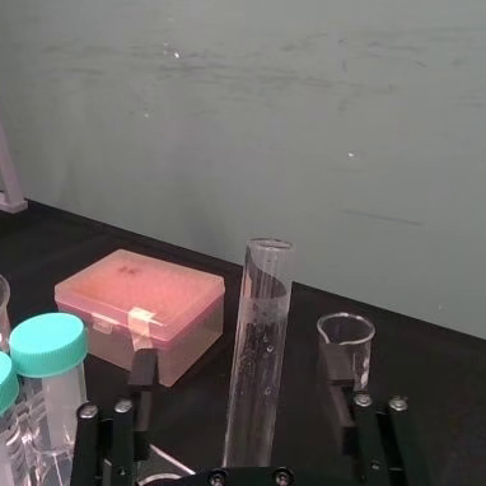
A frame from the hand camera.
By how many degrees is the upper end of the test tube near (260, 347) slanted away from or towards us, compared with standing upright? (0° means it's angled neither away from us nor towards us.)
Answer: 11 degrees away
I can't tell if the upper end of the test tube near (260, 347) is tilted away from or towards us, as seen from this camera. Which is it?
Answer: towards
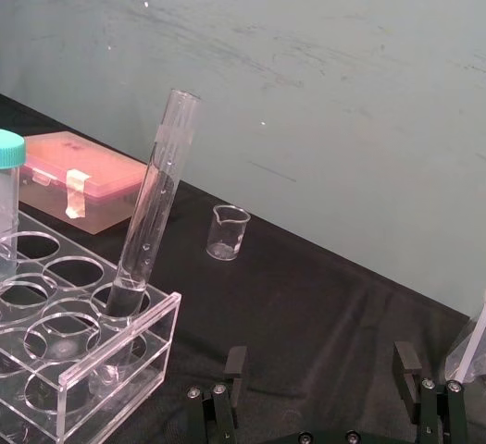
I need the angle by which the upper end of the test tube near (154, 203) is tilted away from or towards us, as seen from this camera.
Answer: 18 degrees towards
